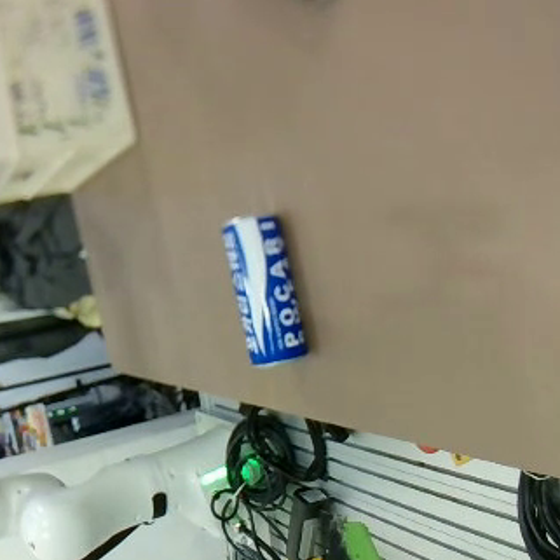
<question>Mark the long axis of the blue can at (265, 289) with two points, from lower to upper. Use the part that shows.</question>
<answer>(281, 363) and (248, 215)</answer>
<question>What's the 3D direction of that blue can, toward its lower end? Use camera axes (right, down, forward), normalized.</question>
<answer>x=0.22, y=0.98, z=-0.02</answer>
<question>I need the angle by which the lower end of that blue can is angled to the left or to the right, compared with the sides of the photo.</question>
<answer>12° to the right</answer>
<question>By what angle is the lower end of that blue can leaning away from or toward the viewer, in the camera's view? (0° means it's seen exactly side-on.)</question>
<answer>0°</answer>
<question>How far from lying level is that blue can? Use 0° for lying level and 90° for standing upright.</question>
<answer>1°</answer>
